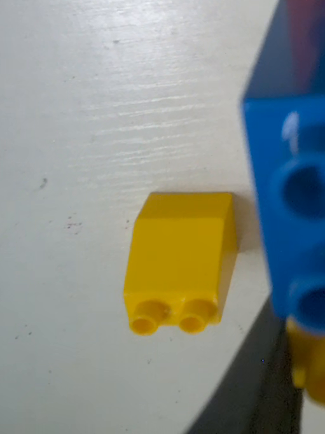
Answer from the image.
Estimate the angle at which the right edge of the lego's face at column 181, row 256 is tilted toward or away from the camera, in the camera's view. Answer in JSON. {"direction": "toward", "degrees": 15}
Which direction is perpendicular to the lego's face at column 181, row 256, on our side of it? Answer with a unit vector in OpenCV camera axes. [-0.29, -0.18, -0.94]
